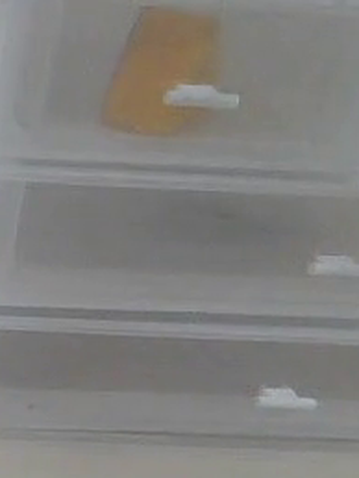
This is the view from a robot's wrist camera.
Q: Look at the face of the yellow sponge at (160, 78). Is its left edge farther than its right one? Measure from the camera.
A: No.
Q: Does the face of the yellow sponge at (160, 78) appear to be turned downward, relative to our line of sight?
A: Yes.
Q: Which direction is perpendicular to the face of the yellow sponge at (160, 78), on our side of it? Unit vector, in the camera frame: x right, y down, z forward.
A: (0.28, 0.45, -0.85)
